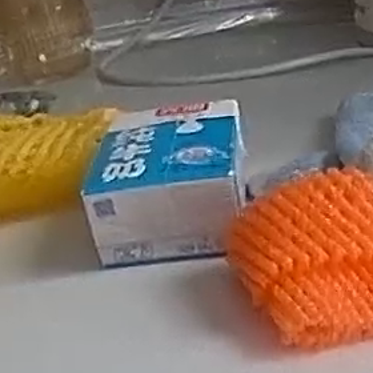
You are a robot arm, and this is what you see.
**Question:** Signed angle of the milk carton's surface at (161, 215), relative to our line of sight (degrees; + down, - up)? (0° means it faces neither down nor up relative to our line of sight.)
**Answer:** 27

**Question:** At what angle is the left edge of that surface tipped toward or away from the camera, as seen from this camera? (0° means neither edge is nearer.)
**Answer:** 6 deg away

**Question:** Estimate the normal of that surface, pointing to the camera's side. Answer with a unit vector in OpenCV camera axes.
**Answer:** [-0.07, 0.42, -0.90]

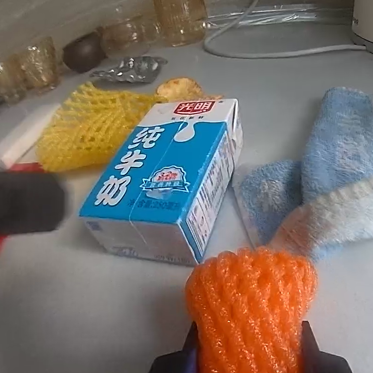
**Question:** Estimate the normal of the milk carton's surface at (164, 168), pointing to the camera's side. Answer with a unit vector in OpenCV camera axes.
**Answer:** [-0.27, -0.69, -0.67]

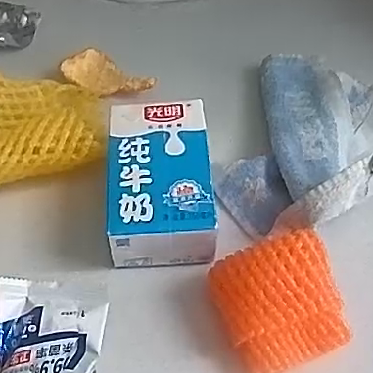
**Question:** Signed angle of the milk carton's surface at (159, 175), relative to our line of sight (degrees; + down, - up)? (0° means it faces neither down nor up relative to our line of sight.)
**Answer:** -39

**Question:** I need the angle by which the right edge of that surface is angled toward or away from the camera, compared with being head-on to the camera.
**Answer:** 3 deg toward

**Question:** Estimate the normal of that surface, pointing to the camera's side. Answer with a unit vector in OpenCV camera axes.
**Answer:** [-0.01, -0.61, -0.79]

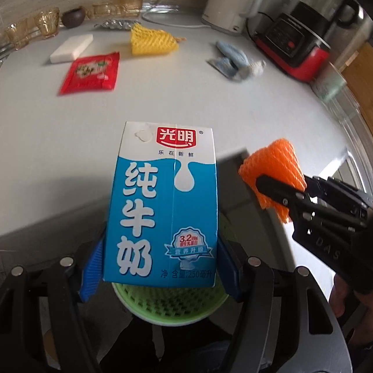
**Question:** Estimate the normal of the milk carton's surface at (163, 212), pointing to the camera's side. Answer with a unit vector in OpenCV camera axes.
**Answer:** [0.18, -0.32, -0.93]

